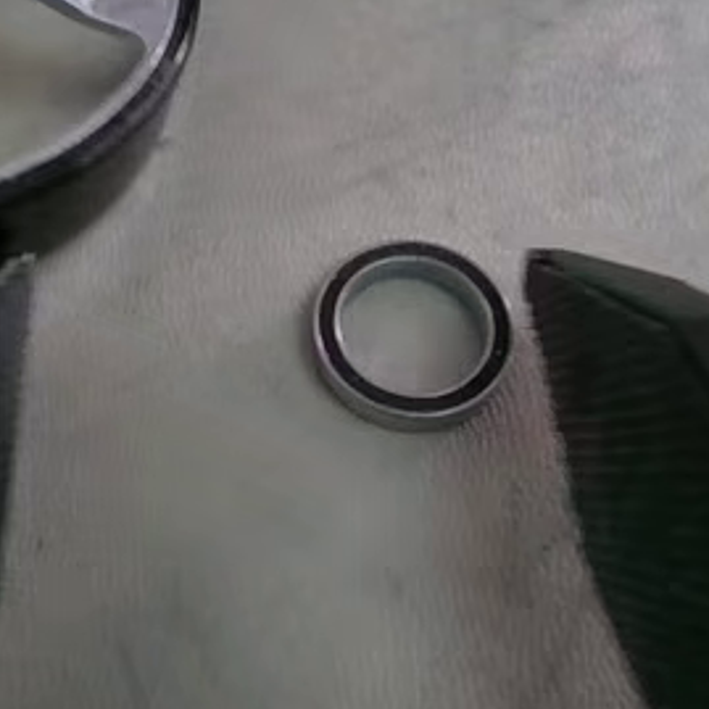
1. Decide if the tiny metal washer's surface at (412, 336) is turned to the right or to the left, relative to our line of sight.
to the right
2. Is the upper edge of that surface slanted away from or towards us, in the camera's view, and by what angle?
26 degrees away from us
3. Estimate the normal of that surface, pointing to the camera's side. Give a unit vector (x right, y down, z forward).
[0.09, -0.42, -0.90]
